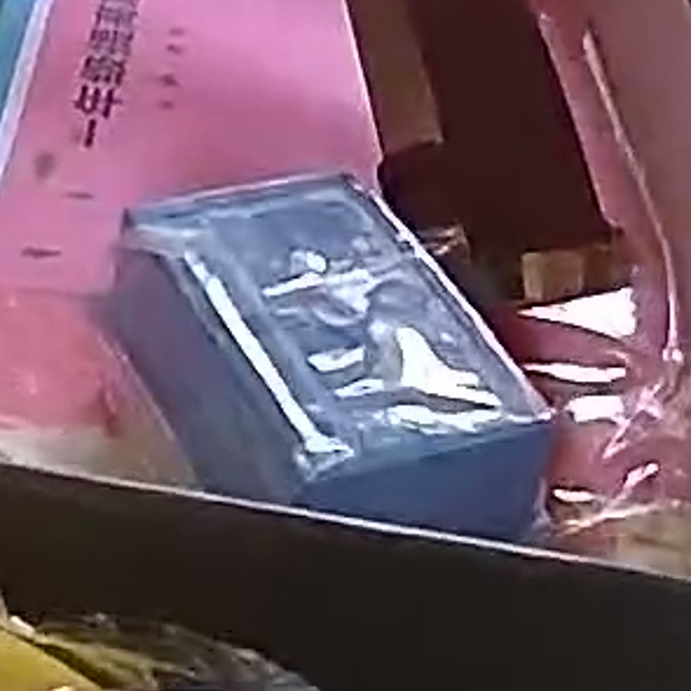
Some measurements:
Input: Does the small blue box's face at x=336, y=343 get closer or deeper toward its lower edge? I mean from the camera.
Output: Closer.
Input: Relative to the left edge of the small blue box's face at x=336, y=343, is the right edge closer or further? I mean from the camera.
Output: Further.
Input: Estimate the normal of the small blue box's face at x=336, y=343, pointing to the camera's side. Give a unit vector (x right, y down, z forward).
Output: [0.18, -0.75, -0.63]
